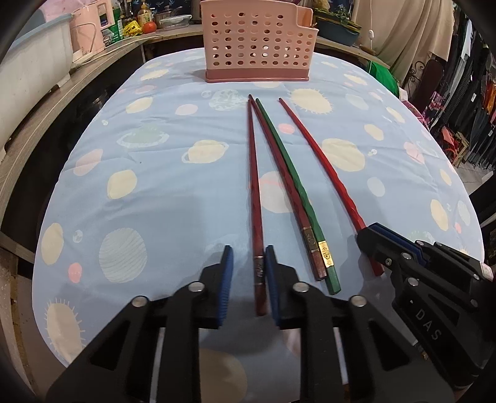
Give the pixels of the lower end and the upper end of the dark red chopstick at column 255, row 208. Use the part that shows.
column 260, row 315 and column 249, row 101
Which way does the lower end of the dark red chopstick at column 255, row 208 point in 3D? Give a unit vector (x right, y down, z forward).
[0.03, 0.86, -0.52]
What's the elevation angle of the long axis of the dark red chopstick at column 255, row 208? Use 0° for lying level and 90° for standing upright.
1°.
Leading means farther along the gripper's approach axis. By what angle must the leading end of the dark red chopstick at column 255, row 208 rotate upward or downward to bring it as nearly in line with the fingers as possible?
Turn it 43° down.
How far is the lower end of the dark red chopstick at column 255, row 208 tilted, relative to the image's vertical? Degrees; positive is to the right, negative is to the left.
3
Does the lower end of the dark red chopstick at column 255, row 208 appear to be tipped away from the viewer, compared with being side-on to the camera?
No.
